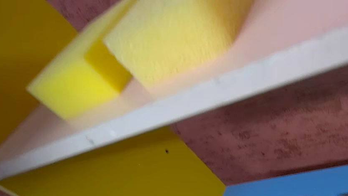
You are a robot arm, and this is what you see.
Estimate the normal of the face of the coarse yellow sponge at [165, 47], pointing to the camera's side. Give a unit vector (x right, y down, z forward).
x=-0.43, y=0.62, z=-0.66
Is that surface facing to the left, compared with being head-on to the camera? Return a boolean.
True
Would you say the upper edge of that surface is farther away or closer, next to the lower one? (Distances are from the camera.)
Closer.
